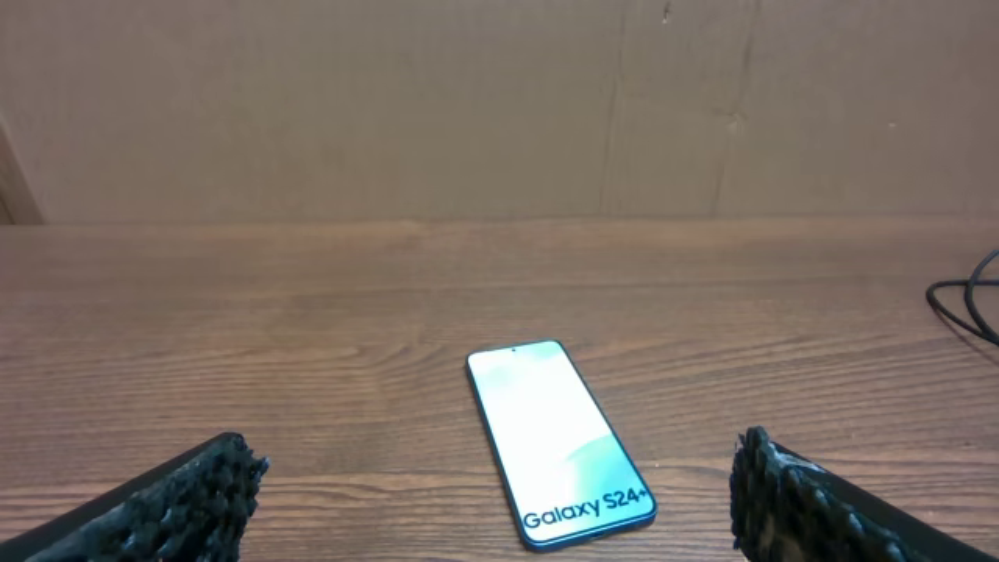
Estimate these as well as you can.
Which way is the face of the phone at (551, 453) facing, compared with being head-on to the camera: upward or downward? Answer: upward
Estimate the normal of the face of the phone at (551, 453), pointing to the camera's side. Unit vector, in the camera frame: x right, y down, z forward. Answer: (0.00, -0.86, -0.51)
